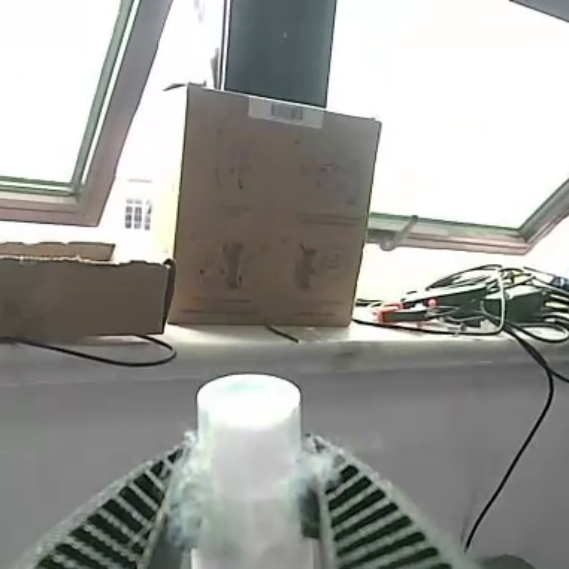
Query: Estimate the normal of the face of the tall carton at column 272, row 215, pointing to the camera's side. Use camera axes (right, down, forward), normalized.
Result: x=0.49, y=0.22, z=-0.84
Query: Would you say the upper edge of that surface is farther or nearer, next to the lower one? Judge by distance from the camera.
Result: Nearer.
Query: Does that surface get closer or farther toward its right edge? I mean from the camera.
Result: Farther.
